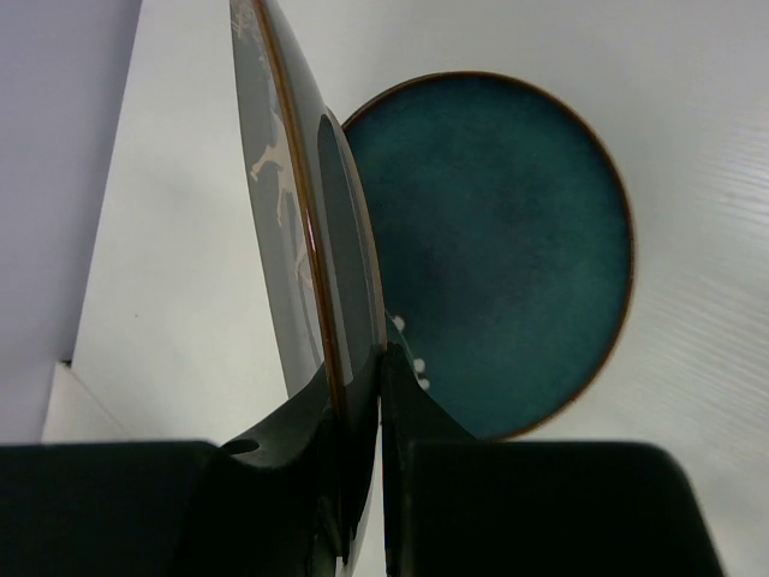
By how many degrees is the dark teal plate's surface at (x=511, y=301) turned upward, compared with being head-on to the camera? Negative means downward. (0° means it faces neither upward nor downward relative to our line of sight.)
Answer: 3
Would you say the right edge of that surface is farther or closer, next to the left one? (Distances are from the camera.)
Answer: Closer
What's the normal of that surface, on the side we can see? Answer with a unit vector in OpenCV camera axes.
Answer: [-0.61, -0.06, -0.79]
